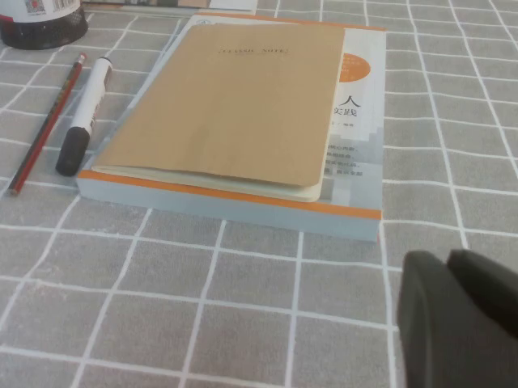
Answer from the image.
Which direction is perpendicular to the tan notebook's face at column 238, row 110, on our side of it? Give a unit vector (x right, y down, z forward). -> x=0.01, y=-0.73, z=-0.69
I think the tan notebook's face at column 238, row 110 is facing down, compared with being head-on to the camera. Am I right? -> nope
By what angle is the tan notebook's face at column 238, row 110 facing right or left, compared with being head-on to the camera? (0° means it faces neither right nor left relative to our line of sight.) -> 2 degrees left
